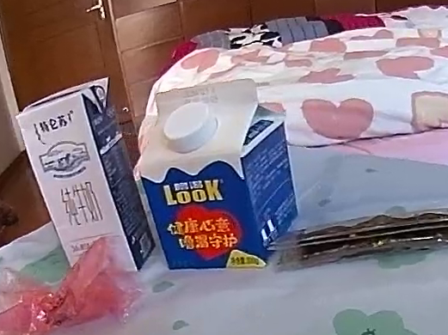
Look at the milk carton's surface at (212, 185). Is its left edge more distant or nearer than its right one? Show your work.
Normal (right, down, forward): (-0.39, 0.36, -0.85)
Result: more distant
